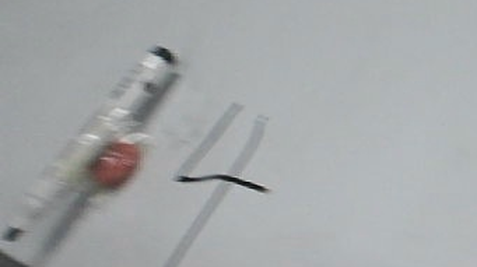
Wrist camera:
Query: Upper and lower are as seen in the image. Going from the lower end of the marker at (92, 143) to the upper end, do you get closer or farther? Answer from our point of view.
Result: farther
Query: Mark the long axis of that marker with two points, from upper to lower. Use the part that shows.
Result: (173, 54) and (5, 238)
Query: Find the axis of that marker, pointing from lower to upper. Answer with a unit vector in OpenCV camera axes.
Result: (0.60, -0.74, 0.29)
